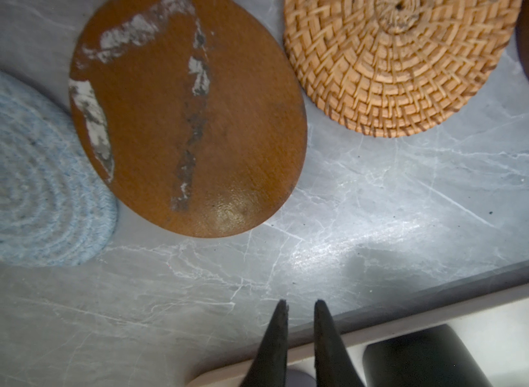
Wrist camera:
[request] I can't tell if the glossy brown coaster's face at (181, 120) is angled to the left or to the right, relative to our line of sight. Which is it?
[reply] to the left
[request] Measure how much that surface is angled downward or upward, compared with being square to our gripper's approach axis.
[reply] 5° upward
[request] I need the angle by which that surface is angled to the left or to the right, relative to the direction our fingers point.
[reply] 3° to the right
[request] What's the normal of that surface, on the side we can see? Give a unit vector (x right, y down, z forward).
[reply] (-0.11, 0.38, -0.92)
